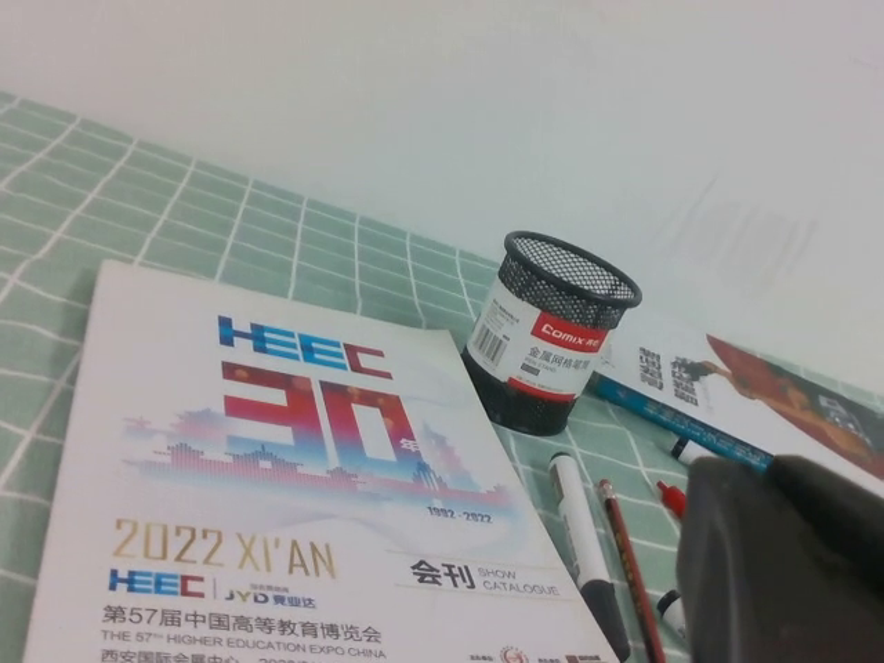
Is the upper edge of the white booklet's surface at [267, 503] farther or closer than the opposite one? Farther.
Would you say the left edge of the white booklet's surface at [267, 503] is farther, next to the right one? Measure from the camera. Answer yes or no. No.
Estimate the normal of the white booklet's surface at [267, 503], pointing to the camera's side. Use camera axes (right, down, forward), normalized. [0.36, -0.85, -0.38]
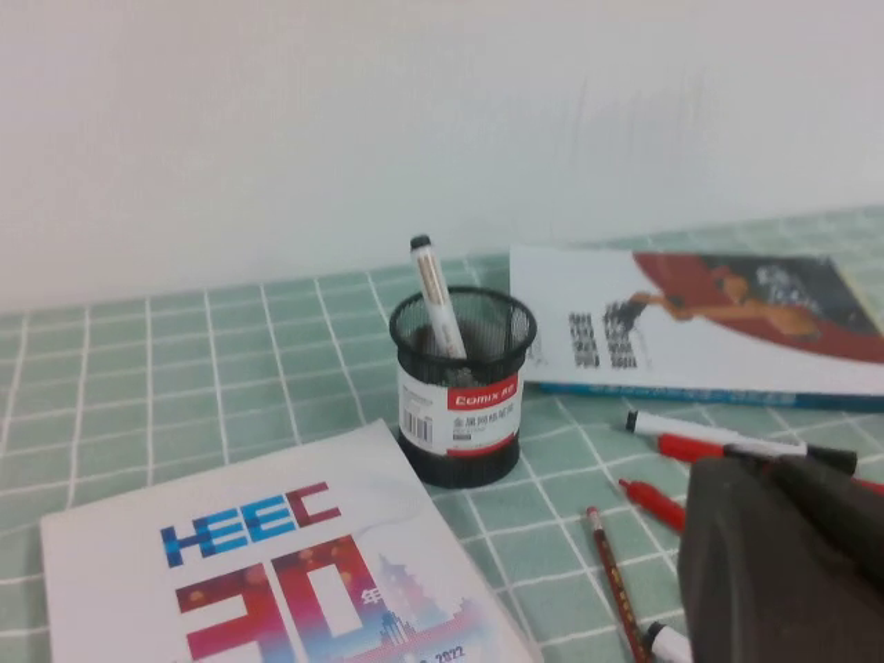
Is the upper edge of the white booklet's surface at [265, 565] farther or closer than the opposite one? Farther.
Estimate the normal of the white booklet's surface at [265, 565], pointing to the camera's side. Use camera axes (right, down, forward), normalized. [0.01, -0.85, -0.52]
